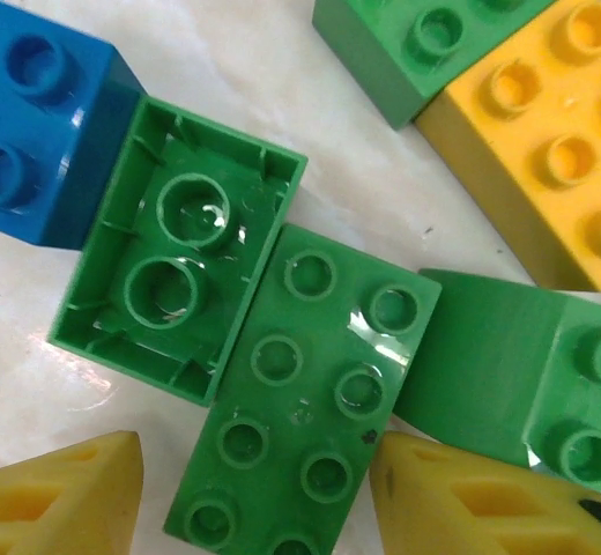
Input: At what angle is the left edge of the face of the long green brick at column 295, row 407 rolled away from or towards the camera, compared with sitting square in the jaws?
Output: 4 deg away
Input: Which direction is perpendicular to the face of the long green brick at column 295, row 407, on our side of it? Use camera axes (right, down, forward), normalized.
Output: x=0.04, y=0.05, z=-1.00
